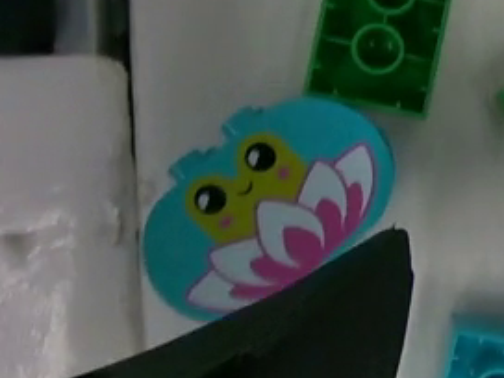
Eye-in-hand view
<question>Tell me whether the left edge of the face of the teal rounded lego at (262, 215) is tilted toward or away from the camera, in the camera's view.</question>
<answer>Away from the camera</answer>
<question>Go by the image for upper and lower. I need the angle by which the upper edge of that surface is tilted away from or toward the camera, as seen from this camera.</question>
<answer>Toward the camera by 7°</answer>
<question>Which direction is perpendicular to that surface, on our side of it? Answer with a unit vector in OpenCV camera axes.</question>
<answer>(-0.19, 0.08, -0.98)</answer>
